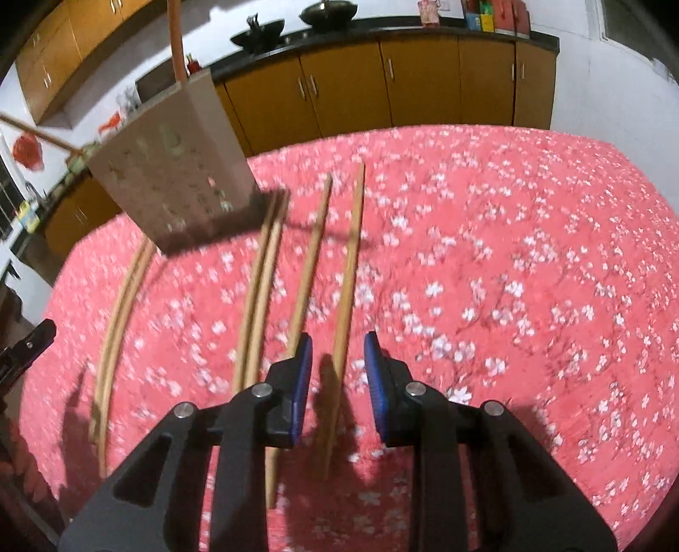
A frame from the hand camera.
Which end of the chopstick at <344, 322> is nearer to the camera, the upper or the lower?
Lower.
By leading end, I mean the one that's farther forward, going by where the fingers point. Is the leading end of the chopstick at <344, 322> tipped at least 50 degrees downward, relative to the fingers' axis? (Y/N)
N
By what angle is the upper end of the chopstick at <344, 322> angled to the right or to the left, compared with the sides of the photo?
Right by 7 degrees.
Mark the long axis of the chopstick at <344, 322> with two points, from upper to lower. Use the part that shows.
<362, 163> and <322, 479>
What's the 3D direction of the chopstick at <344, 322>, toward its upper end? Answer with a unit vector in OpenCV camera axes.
[0.12, -0.81, 0.58]
